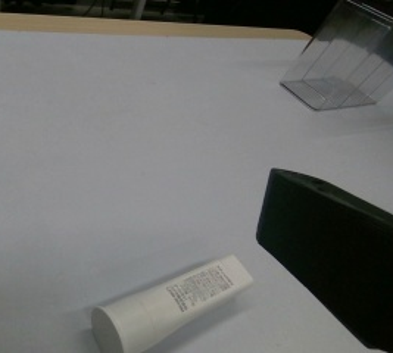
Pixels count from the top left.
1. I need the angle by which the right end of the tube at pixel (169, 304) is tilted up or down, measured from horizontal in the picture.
Up by 26 deg.
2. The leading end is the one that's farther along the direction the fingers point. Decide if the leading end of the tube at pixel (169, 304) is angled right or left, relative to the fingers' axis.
Right.
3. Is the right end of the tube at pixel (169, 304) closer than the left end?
No.
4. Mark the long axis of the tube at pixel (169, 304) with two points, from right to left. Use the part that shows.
(245, 267) and (95, 339)
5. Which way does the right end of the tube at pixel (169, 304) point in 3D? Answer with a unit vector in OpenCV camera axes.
(0.67, -0.17, 0.73)
